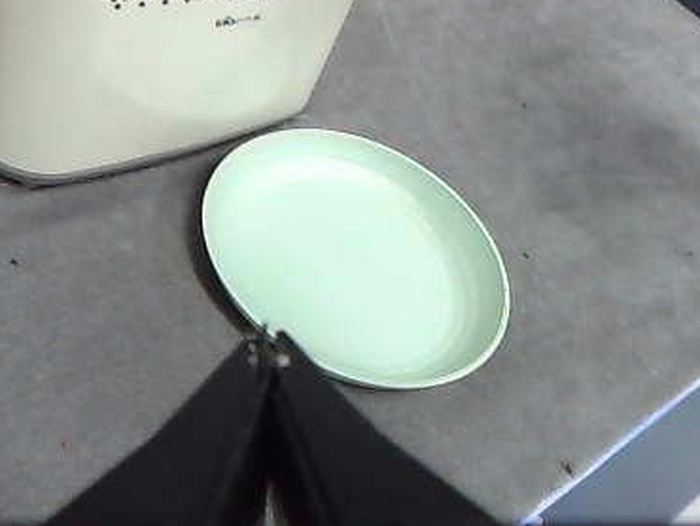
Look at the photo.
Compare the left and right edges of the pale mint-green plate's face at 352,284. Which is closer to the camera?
left
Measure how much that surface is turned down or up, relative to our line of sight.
up by 38°
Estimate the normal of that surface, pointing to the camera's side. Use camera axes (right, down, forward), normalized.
[0.35, -0.60, -0.72]
